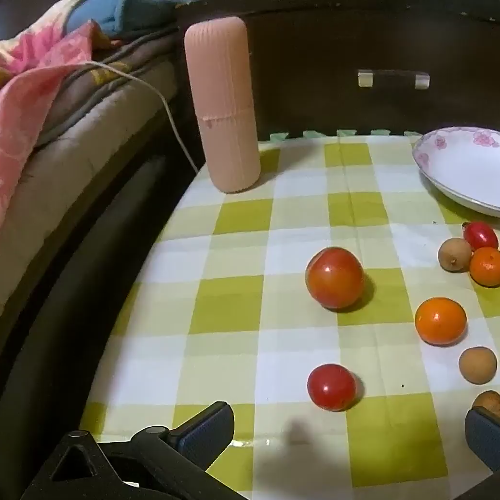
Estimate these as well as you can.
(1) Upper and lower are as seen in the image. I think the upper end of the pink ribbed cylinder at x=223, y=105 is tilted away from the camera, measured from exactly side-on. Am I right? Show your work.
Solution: Ends: upper x=212, y=19; lower x=238, y=192
Axis, lower to upper (right, down, forward): (-0.18, -0.75, -0.64)
Result: no
